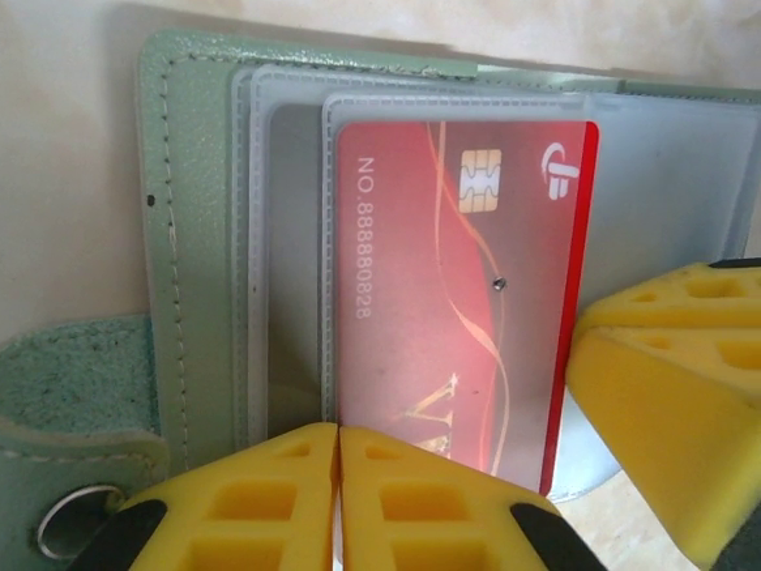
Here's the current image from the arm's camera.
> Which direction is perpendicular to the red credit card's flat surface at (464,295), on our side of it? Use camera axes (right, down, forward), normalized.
[0.51, 0.27, -0.82]
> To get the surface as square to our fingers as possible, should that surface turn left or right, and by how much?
Turn it 27° left.
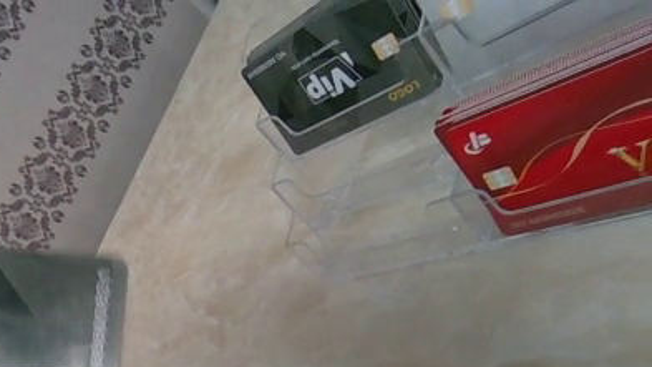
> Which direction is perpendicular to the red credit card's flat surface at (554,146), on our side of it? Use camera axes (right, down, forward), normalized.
[-0.44, 0.58, -0.69]
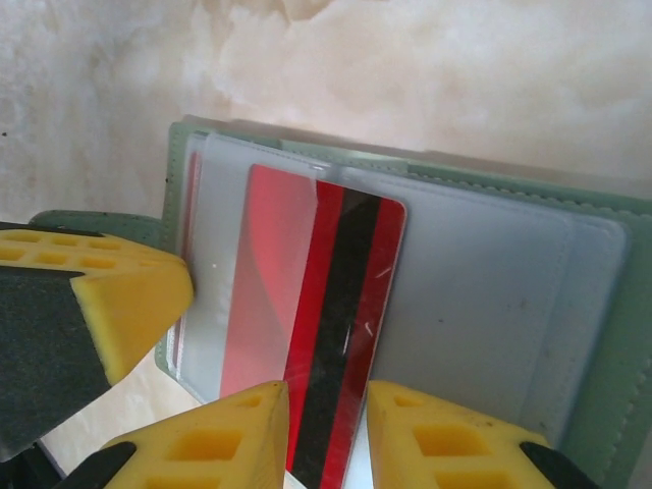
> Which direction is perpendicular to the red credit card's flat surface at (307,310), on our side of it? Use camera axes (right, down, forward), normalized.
[-0.63, 0.05, -0.78]
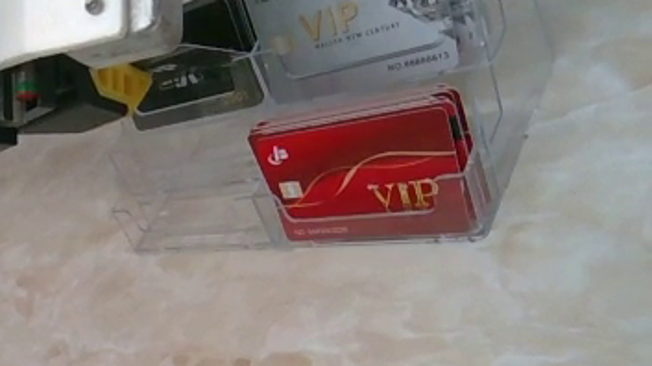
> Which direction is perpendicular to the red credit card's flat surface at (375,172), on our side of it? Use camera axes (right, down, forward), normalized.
[-0.41, 0.47, -0.79]
